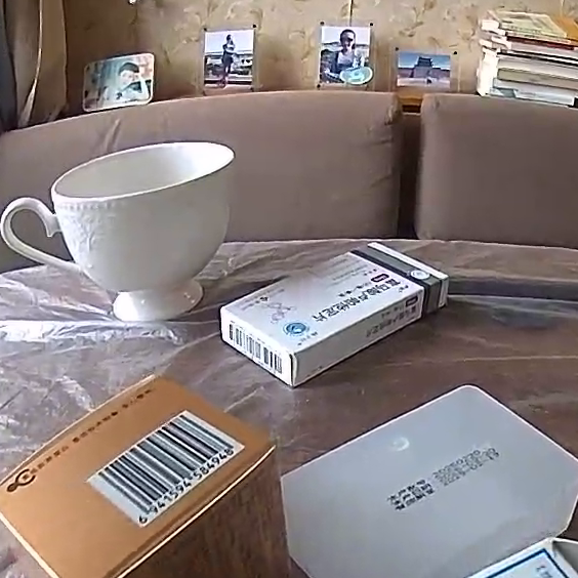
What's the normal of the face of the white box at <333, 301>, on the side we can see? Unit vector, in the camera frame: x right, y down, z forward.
[-0.04, -0.86, -0.50]
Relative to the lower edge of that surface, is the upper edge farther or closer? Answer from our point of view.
Farther.
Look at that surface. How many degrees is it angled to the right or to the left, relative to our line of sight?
0 deg.
